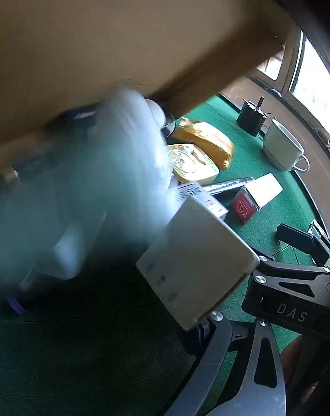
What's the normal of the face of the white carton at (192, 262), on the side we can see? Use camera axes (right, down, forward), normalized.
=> (-0.46, -0.23, -0.86)
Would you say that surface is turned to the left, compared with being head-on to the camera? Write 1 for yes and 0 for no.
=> 1
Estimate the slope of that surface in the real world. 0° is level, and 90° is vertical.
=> 55 degrees
